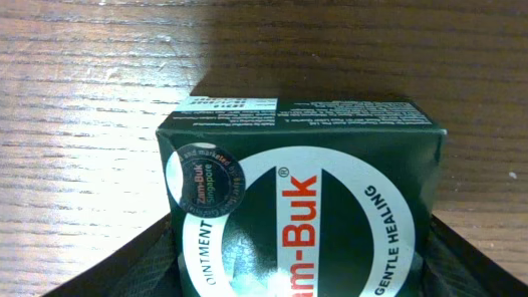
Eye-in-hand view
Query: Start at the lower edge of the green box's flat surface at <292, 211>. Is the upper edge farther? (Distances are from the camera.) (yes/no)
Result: No.
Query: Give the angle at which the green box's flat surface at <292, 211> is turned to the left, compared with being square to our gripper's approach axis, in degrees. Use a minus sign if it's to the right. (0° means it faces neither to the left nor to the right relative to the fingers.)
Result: -3
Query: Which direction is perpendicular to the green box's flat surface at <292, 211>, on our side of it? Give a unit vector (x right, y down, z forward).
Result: x=-0.06, y=0.35, z=-0.93
